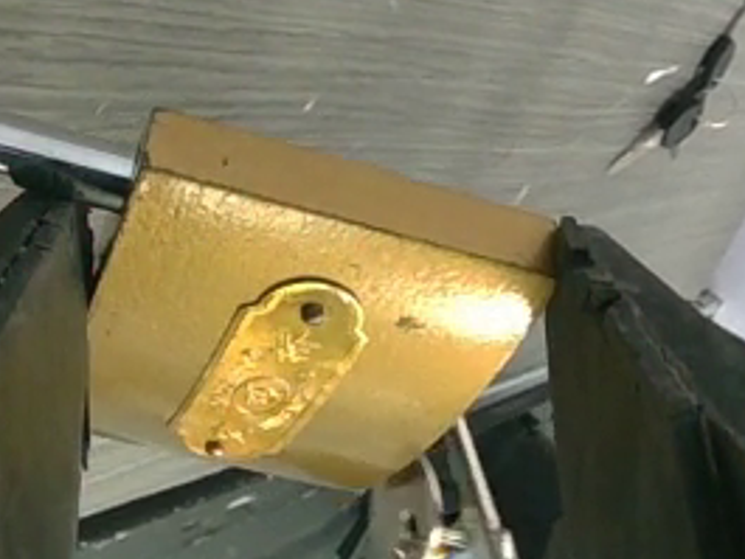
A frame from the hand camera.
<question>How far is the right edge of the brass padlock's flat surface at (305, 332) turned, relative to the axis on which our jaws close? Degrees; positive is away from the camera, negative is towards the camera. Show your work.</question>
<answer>Normal (right, down, forward): (0.03, 0.71, -0.70)
Line between the fingertips: (1.00, 0.00, 0.01)
Result: 1</answer>
